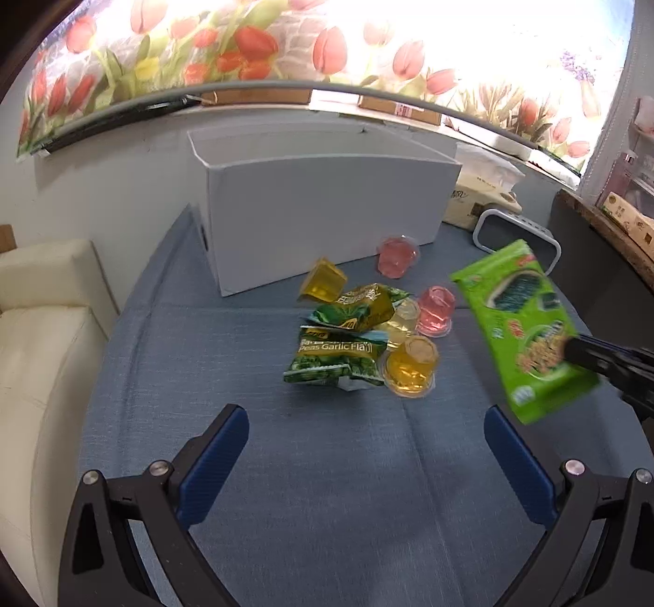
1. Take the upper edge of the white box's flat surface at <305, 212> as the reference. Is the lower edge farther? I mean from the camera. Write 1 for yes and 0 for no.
1
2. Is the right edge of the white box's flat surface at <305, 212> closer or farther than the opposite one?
Farther.
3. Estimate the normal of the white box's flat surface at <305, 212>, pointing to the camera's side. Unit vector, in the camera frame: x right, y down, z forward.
[0.51, 0.63, -0.59]
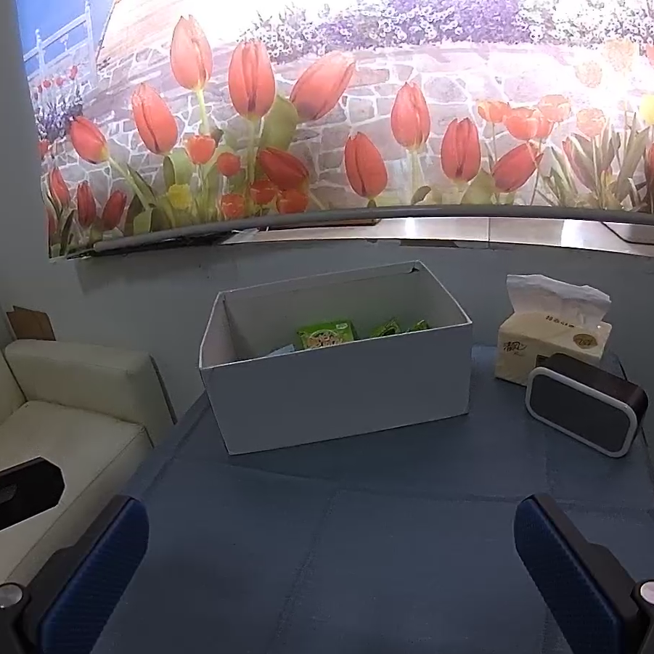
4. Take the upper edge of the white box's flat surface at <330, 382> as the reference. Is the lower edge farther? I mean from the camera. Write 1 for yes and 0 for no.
1
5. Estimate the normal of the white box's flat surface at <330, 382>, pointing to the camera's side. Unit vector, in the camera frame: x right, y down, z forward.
[0.11, 0.44, -0.89]
